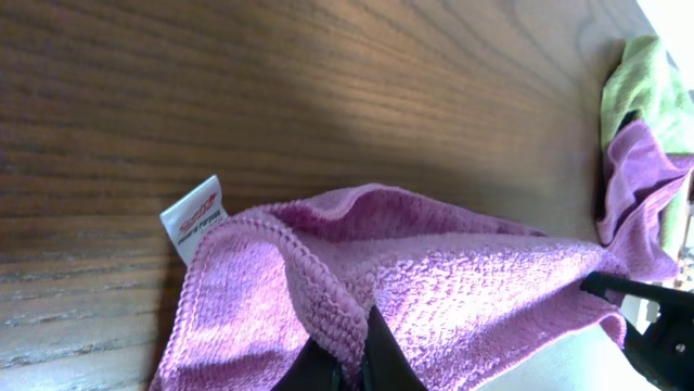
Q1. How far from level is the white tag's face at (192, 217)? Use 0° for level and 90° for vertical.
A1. 1 degree.

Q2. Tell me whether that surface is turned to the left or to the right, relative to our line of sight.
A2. Right.

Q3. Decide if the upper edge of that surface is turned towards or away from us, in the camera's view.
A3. Towards.

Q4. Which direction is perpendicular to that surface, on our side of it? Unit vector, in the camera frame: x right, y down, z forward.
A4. (0.65, 0.13, -0.75)

